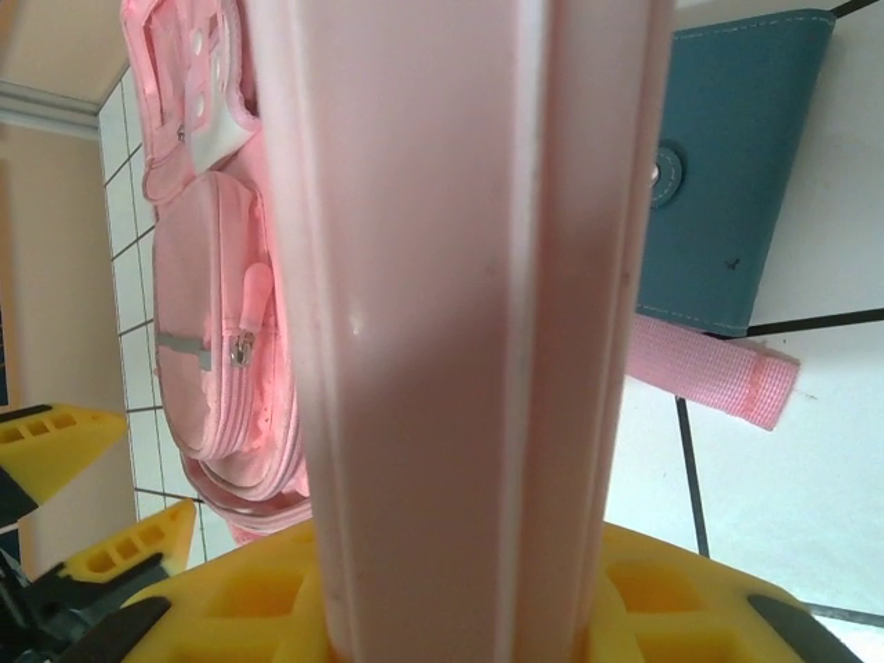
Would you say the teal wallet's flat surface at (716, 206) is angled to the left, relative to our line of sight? Yes.
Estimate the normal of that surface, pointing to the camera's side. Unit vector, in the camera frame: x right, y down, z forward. [-0.67, -0.01, -0.74]
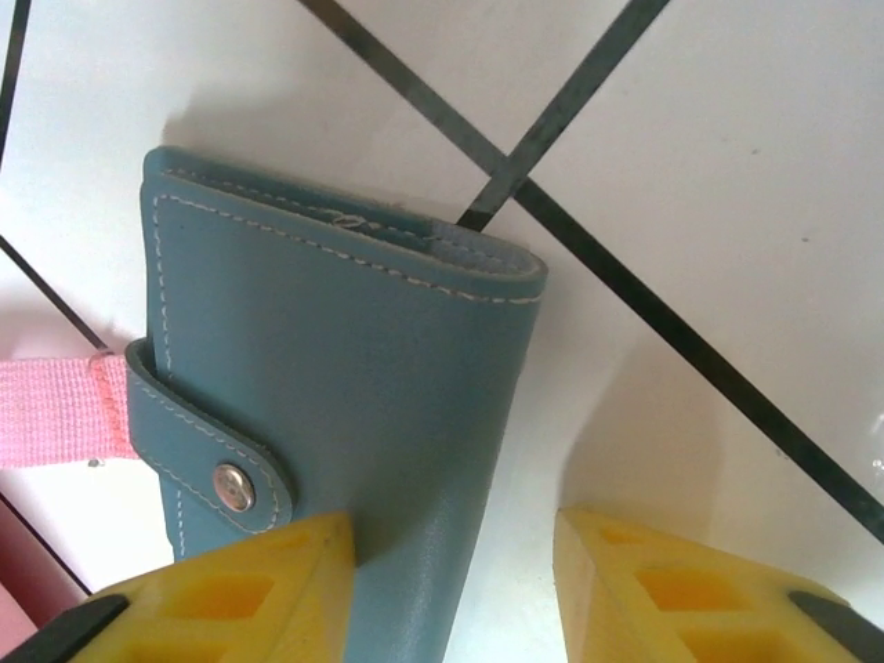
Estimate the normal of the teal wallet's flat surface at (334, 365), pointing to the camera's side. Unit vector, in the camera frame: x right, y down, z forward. [-0.48, 0.28, -0.83]
